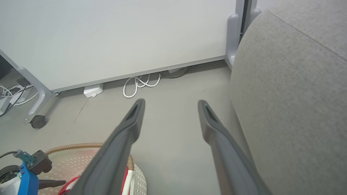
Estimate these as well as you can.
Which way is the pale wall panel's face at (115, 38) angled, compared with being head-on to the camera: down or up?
down
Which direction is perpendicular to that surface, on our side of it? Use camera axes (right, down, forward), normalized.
x=0.04, y=0.73, z=-0.68
